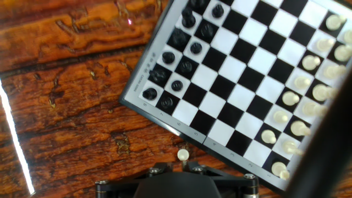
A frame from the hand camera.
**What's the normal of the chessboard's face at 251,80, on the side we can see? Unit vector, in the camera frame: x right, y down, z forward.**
x=-0.12, y=0.03, z=-0.99

